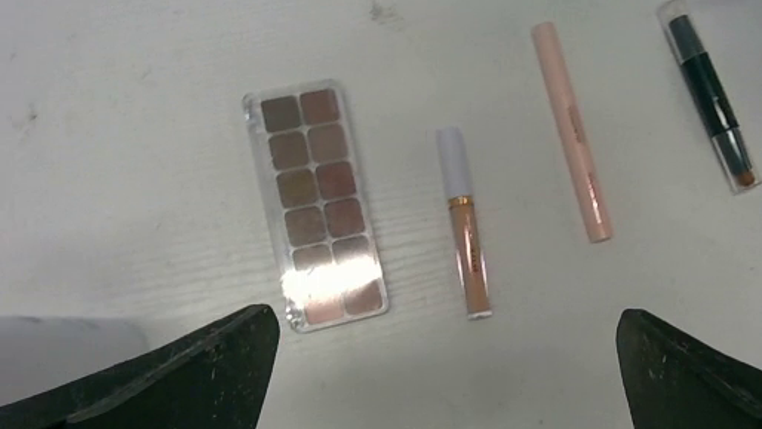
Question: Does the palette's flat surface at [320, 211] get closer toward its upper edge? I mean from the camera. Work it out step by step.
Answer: Normal (right, down, forward): (-0.03, -0.17, -0.98)
Result: Nope.

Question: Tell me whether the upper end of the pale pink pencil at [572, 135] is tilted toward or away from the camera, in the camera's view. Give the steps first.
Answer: Ends: upper [542, 23]; lower [601, 241]
Axis, lower to upper (right, down, forward): (-0.23, -0.96, 0.17)
Result: Away from the camera.

